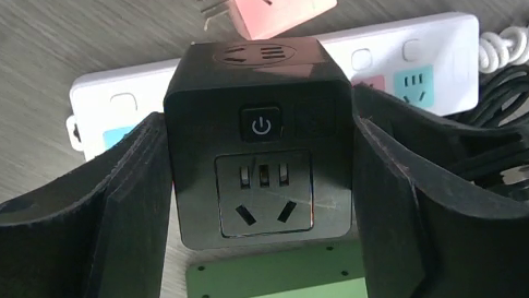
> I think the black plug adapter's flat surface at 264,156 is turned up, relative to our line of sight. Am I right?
No.
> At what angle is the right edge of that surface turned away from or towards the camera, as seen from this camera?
Away from the camera by 5 degrees.
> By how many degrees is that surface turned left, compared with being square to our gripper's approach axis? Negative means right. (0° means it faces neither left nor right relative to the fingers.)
-6
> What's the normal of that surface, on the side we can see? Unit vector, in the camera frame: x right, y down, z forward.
[0.07, 0.38, -0.92]
